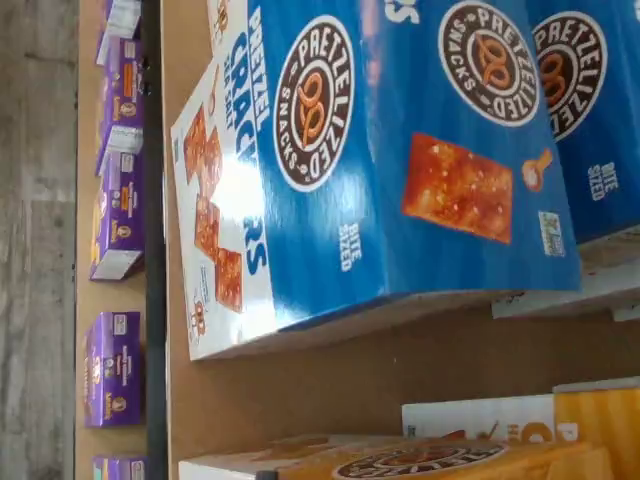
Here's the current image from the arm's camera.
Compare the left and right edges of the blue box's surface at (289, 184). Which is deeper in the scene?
Left.
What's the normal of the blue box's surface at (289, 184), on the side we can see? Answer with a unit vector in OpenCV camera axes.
x=-0.88, y=-0.03, z=-0.47
